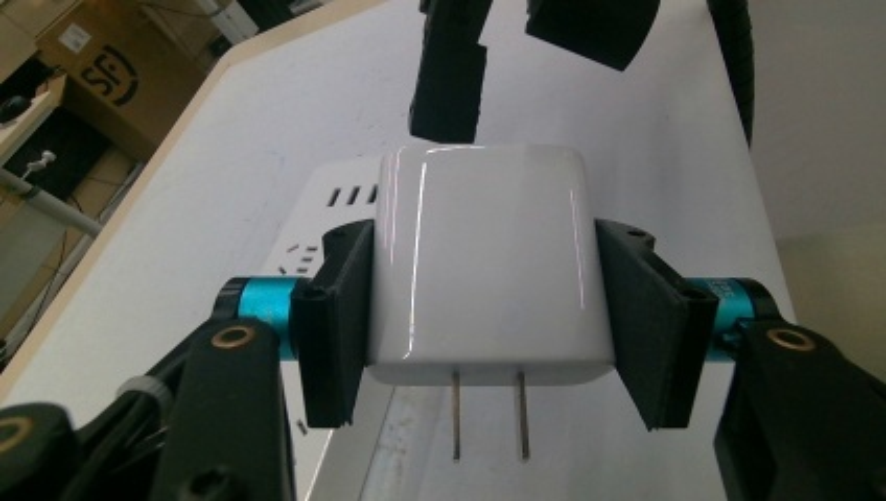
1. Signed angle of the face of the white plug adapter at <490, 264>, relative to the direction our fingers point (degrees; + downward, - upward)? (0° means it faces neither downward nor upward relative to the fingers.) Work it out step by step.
Normal (right, down, forward): (-0.04, -0.44, -0.90)
Fingers: (0.00, -0.30, 0.95)
Result: -43
